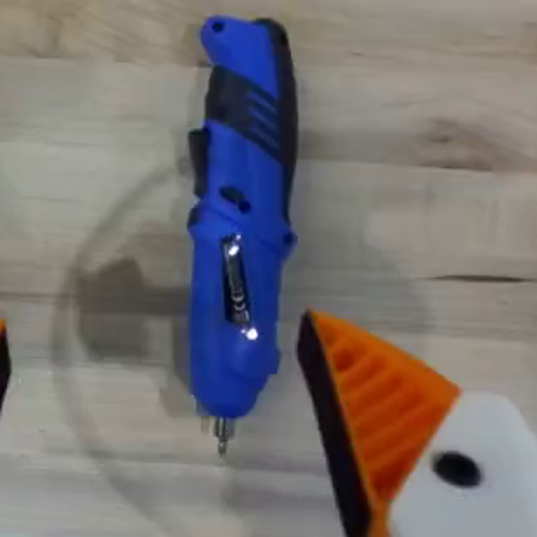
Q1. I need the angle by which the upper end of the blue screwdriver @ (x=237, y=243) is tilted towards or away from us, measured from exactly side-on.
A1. Away by 2 degrees.

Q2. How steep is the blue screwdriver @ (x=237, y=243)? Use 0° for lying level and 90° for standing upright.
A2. 4 degrees.

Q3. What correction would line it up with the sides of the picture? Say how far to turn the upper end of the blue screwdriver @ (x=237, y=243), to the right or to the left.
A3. Turn it left by 4 degrees.

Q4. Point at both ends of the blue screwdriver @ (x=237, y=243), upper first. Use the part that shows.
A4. (x=253, y=16) and (x=223, y=454)

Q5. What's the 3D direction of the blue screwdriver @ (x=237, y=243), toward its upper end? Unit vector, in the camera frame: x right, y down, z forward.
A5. x=0.07, y=-1.00, z=0.00

